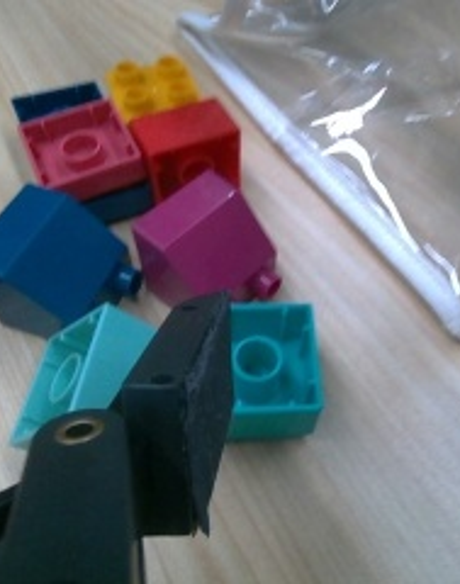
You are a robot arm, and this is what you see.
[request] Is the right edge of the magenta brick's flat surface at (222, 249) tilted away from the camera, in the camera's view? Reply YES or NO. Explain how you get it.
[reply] Normal (right, down, forward): (0.56, -0.02, -0.83)
Result: YES
